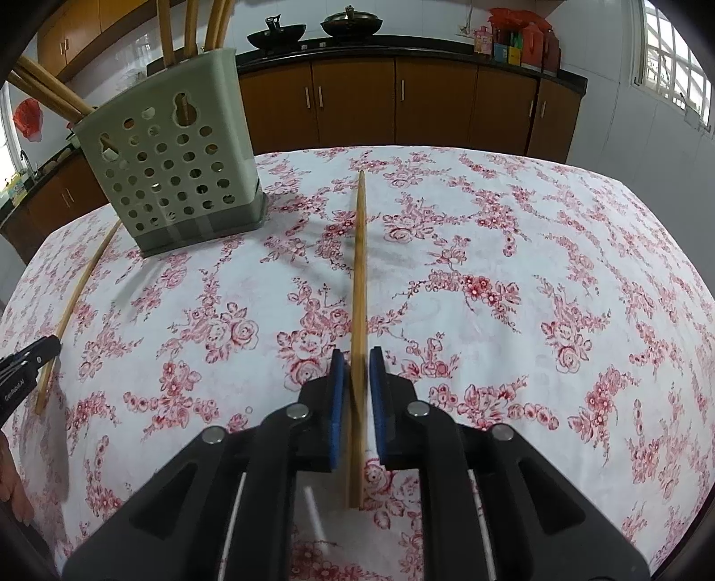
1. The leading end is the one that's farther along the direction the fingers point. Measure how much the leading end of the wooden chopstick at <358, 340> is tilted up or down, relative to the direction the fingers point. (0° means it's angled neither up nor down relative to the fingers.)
Up by 35°.
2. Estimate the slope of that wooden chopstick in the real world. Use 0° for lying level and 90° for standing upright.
1°.
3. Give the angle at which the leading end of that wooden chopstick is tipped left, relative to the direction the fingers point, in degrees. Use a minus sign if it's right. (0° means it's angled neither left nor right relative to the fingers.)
-1
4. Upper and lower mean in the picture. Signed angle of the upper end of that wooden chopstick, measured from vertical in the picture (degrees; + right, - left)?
1
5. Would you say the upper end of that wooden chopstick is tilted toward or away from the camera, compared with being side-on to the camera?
Away from the camera.
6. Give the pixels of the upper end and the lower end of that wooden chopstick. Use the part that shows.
<361, 170> and <355, 508>
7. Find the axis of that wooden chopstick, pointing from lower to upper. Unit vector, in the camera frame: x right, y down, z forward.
[0.02, -0.76, 0.65]
